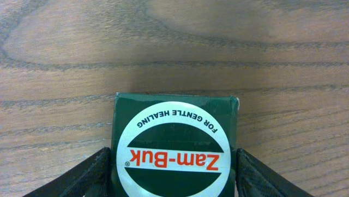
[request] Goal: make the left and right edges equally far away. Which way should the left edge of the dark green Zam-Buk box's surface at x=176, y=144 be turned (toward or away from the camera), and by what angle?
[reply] turn it 1 deg away from the camera
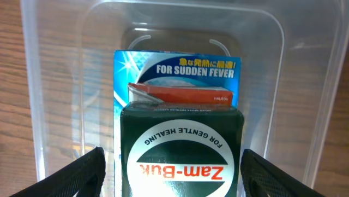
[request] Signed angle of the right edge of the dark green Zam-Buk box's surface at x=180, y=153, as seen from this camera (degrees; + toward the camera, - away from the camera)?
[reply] -4
